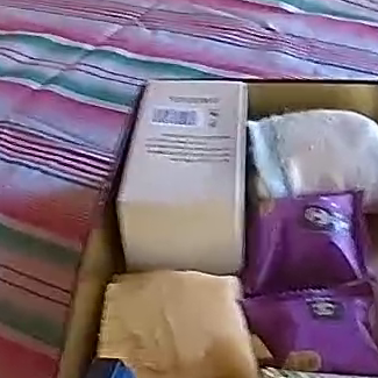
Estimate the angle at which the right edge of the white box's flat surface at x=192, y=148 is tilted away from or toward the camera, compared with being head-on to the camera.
toward by 3 degrees

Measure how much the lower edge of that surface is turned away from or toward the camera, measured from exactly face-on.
toward by 54 degrees

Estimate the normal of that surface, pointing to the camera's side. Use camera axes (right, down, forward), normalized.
[-0.03, -0.77, -0.63]

